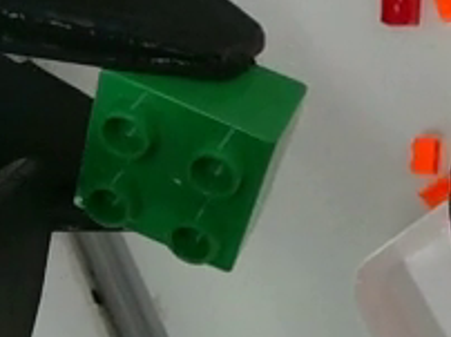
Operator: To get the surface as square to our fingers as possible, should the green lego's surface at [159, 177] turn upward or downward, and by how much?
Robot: turn it downward by 28 degrees
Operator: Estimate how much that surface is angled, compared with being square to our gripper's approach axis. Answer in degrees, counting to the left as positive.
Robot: 16
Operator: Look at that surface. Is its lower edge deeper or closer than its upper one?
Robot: deeper
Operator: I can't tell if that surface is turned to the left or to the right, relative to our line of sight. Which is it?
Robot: to the left
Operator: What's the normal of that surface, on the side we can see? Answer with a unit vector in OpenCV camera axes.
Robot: x=-0.29, y=0.47, z=-0.83
